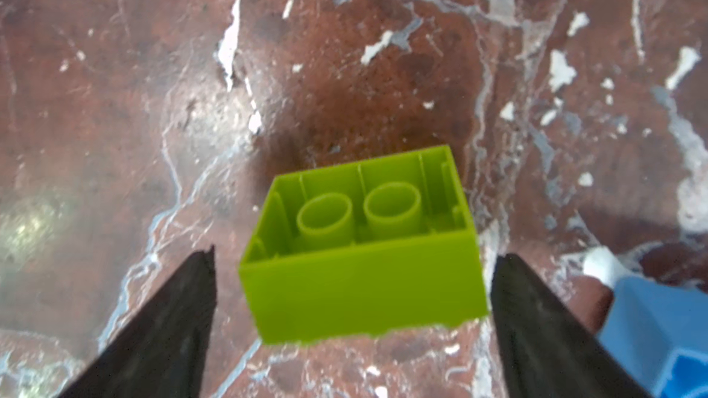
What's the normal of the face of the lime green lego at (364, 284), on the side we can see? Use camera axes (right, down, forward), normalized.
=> (-0.05, 0.59, -0.81)
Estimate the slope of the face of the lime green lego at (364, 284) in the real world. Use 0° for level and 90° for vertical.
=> 1 degree.
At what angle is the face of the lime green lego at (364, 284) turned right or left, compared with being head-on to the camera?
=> 2 degrees left.
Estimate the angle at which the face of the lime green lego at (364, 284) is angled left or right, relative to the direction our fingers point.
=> 4 degrees left.
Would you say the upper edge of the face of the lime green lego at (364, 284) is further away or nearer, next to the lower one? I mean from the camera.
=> Nearer.
